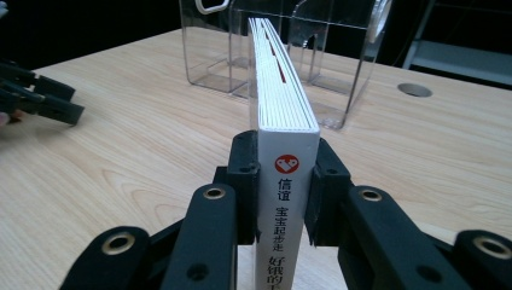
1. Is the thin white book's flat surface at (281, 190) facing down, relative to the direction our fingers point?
Yes
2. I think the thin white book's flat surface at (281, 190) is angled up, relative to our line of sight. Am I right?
No
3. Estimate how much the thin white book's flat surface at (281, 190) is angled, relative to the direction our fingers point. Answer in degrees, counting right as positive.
2
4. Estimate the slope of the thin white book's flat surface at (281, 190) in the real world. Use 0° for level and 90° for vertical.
81 degrees
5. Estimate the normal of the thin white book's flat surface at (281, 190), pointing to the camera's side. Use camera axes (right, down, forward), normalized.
(0.04, 0.48, -0.88)
